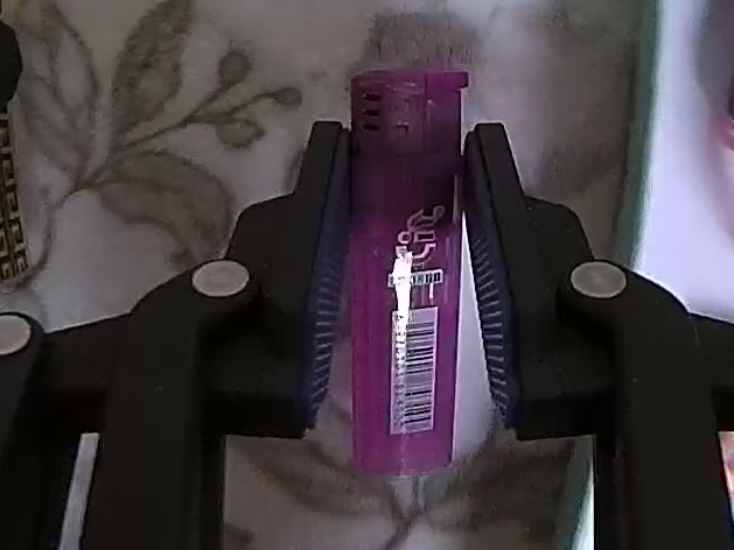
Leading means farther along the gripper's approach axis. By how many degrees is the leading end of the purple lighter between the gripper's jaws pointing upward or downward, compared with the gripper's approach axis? 70 degrees upward.
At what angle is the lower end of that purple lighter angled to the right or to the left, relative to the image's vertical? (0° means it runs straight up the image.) 0 degrees.
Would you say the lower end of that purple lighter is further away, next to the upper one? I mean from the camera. Yes.
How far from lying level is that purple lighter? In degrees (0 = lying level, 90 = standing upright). 15 degrees.
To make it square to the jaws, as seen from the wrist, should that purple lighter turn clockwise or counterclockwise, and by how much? 0 degrees.
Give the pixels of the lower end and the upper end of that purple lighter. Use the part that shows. (x=405, y=474) and (x=405, y=71)
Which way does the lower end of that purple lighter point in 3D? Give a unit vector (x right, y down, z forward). x=0.01, y=0.94, z=0.35
